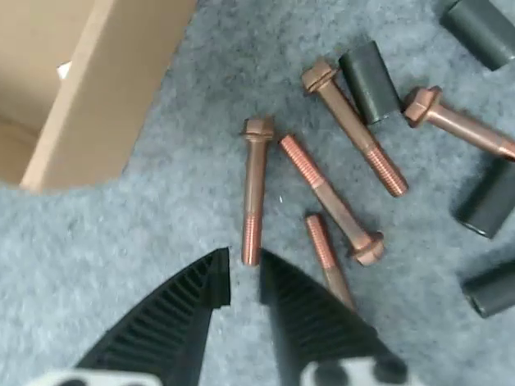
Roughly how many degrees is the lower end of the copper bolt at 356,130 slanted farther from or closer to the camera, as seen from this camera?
8° farther
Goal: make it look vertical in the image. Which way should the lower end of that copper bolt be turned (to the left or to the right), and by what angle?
turn it 36° left
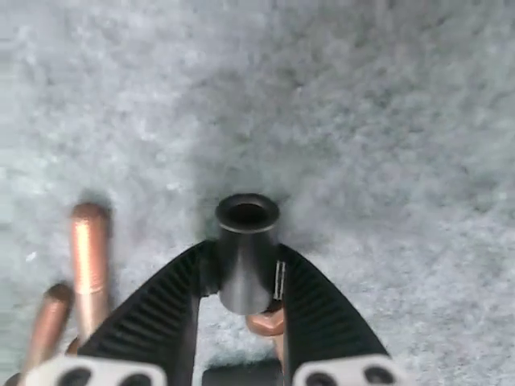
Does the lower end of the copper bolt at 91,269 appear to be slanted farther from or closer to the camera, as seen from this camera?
farther
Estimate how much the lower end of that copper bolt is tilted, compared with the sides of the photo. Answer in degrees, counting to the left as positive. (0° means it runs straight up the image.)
-3
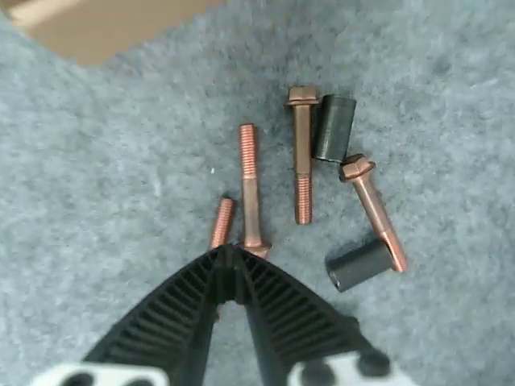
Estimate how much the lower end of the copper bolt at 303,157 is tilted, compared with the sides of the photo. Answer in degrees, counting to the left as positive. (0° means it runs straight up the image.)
0
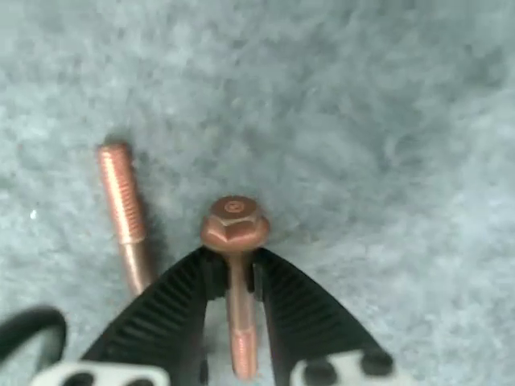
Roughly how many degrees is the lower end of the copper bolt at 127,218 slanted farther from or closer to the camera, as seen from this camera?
24° farther
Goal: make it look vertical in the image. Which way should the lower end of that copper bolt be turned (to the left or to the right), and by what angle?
turn it 12° left
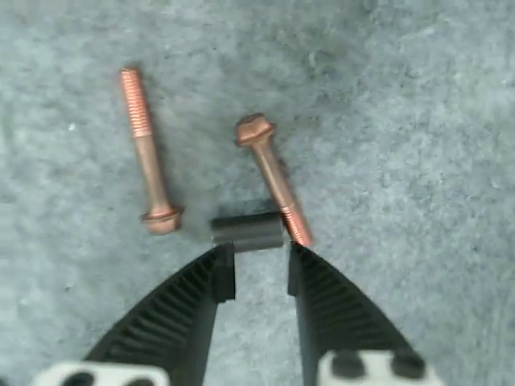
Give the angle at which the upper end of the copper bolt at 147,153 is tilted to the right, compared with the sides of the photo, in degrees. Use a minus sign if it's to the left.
-13
